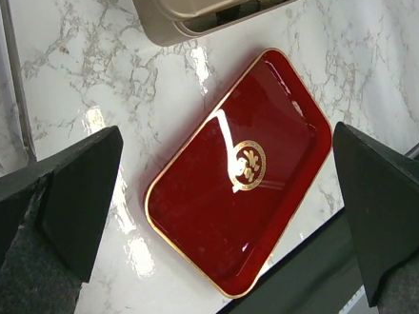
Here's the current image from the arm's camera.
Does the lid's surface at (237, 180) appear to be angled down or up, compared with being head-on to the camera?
down

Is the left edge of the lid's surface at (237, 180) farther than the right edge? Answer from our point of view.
no

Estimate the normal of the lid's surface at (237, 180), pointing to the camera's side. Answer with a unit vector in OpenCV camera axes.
(0.57, 0.09, -0.82)

